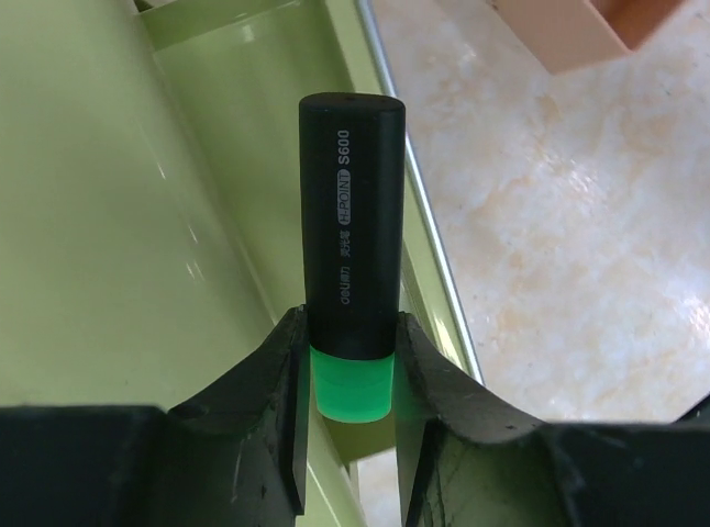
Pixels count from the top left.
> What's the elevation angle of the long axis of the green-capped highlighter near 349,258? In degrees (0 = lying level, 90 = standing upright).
12°
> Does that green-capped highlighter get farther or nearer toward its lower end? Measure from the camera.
Farther
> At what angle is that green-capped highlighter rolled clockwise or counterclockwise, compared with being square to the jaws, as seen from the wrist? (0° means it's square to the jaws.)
0°
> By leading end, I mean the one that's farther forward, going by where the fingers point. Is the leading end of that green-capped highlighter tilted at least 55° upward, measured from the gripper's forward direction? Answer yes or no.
Yes
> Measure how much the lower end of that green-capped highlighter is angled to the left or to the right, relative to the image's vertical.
0°
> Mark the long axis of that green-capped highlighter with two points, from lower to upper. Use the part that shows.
349,422 and 348,93
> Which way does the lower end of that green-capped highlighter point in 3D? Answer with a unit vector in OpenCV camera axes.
(0.00, 0.89, 0.45)
